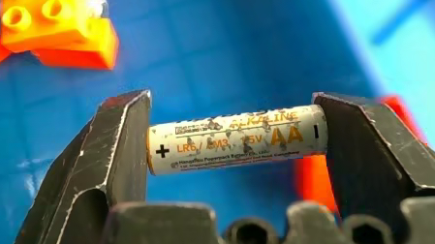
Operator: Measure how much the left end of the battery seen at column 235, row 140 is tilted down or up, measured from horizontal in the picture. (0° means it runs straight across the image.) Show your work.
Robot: Ends: left column 147, row 153; right column 326, row 126
Result: Down by 9 deg
